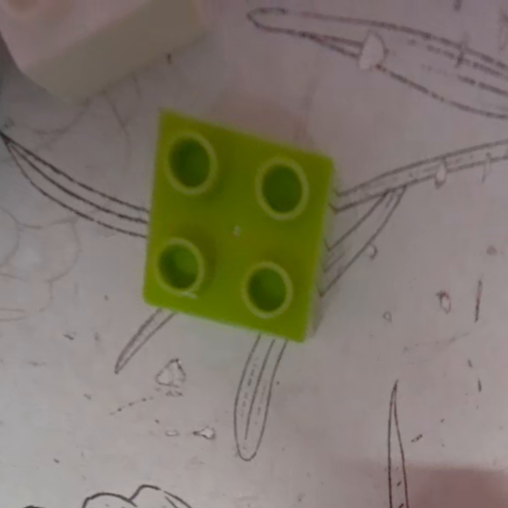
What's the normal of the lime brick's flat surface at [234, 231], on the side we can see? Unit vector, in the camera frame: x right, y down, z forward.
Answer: x=-0.21, y=-0.07, z=-0.98
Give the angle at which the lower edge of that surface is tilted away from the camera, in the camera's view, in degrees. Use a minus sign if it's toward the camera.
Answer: -5
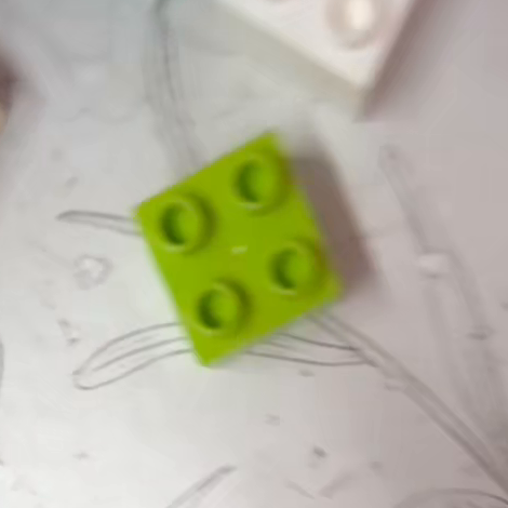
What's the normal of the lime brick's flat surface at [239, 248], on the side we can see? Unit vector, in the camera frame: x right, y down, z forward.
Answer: x=-0.07, y=-0.14, z=-0.99
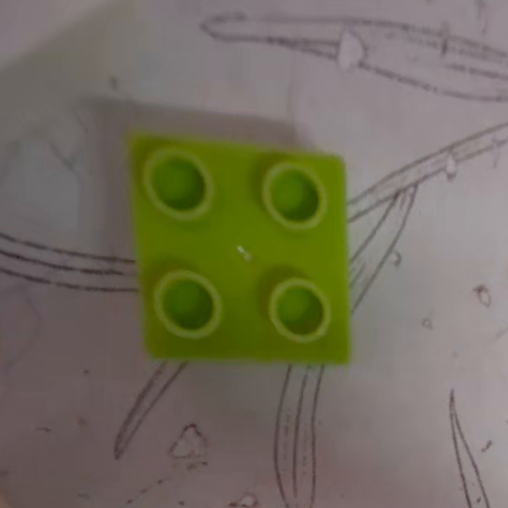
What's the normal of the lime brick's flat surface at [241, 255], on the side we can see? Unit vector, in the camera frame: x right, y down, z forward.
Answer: x=-0.08, y=-0.12, z=-0.99
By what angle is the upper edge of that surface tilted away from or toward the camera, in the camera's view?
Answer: 7° away
